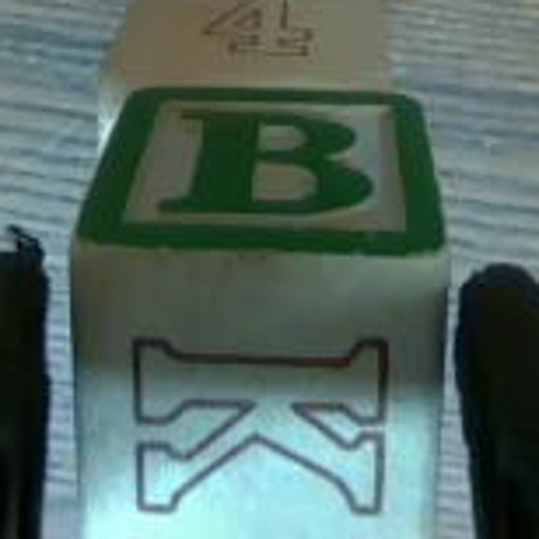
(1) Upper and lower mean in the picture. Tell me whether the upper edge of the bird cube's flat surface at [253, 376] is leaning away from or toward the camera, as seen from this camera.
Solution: Toward the camera
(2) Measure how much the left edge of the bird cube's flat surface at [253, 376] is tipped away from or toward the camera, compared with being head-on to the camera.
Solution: 2° away from the camera
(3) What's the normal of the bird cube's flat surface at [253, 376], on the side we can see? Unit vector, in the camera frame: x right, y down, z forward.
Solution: (-0.02, 0.43, -0.90)
